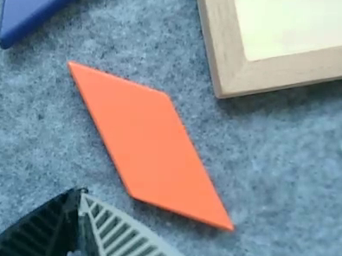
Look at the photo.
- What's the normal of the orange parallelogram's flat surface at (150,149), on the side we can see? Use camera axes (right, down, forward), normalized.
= (0.14, -0.08, -0.99)
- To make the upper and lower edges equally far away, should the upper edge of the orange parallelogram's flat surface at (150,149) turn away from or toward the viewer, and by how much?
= turn it toward the viewer by 2°
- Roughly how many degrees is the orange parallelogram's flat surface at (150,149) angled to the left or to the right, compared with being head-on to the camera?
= to the right by 5°
